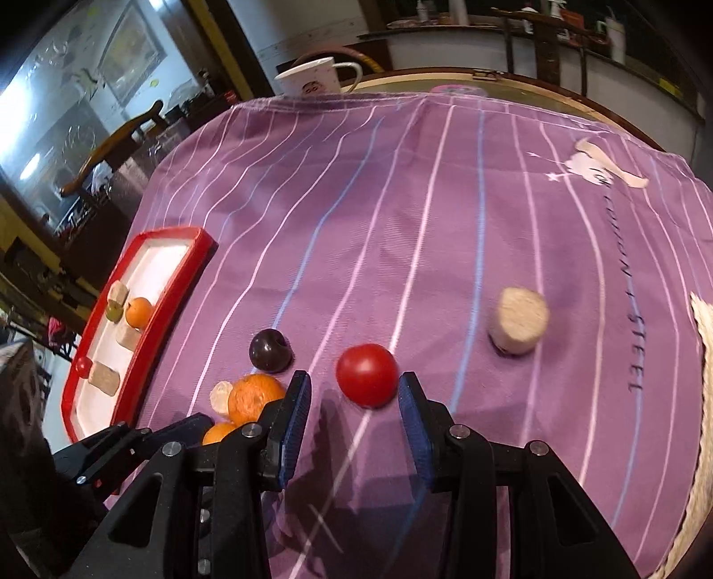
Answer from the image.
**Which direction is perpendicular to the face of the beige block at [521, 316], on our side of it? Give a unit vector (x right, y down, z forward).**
(-0.24, -0.49, -0.84)

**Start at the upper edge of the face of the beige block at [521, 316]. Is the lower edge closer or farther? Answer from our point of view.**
Closer.

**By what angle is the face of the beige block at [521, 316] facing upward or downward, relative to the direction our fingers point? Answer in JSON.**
{"direction": "up", "degrees": 41}

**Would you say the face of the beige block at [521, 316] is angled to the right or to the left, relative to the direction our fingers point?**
Left.

